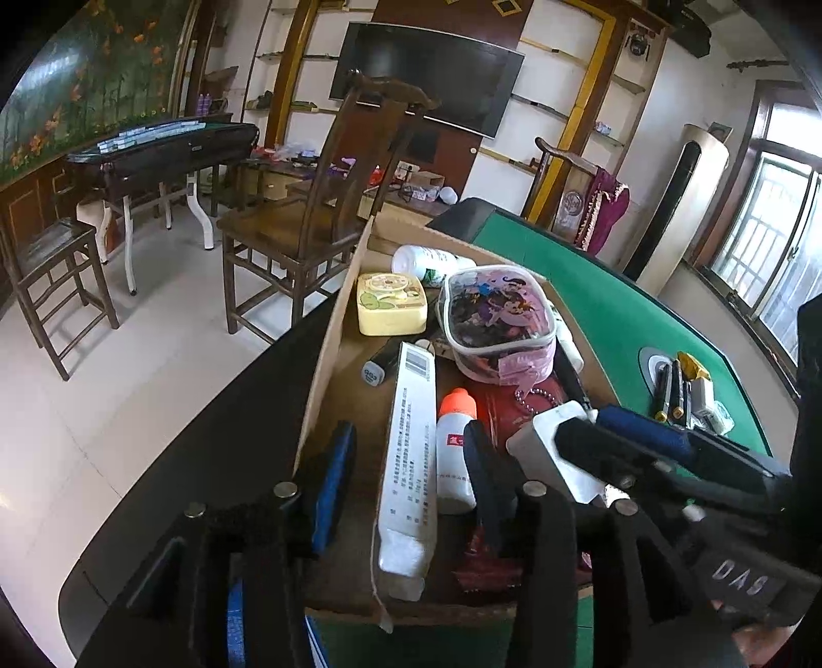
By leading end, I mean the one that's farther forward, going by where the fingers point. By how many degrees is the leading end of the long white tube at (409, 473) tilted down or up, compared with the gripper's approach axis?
up by 15°

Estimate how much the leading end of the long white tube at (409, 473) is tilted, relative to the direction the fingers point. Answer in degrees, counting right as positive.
5

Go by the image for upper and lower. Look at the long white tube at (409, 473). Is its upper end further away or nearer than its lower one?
further away

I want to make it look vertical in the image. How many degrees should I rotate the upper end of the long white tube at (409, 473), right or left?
turn it left by 5°

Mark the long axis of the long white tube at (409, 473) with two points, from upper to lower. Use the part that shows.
(421, 344) and (397, 600)

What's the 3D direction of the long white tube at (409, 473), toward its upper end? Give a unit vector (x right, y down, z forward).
x=0.07, y=-0.48, z=0.88

